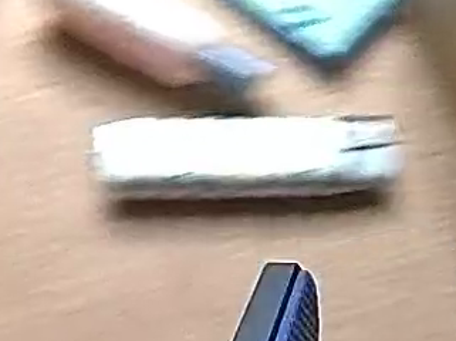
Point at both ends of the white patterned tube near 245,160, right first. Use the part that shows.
401,159 and 90,160
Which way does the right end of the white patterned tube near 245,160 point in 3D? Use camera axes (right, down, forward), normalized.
(0.99, -0.01, 0.10)
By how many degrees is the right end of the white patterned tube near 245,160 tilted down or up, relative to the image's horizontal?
0 degrees
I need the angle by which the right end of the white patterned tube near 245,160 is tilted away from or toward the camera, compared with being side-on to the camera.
away by 7 degrees
